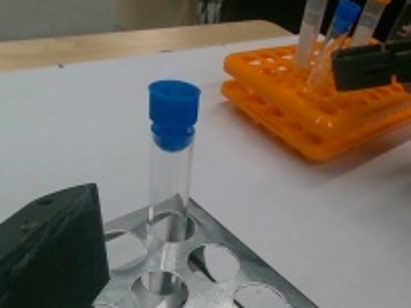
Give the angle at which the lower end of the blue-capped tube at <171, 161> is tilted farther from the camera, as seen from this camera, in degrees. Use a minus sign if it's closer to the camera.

42

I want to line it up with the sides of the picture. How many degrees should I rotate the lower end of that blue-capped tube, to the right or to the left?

Turn it 1° to the right

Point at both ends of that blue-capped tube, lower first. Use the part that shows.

<170, 240> and <173, 80>

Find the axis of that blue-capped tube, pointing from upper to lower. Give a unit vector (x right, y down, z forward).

(-0.07, 0.77, 0.64)

